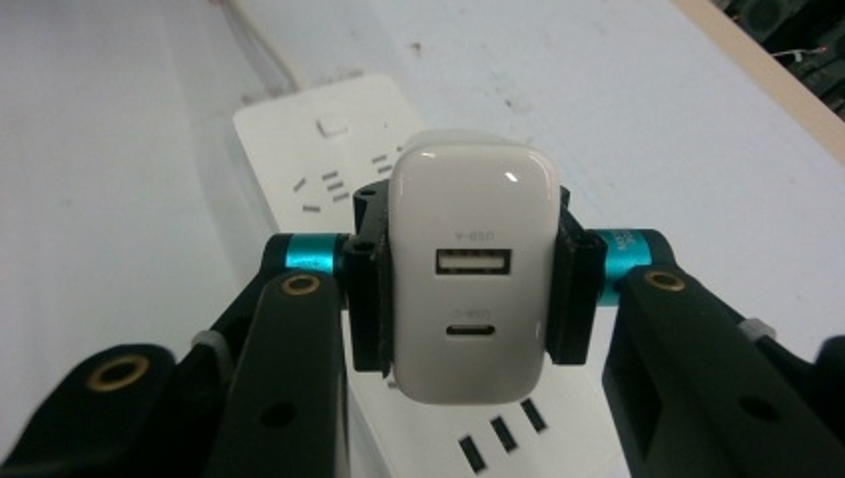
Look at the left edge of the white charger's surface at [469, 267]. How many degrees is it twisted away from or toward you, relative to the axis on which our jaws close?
1° away
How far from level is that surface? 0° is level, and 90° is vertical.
44°
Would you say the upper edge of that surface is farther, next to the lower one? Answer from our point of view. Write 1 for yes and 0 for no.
0
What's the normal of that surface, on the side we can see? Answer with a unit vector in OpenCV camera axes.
(-0.01, 0.27, -0.96)
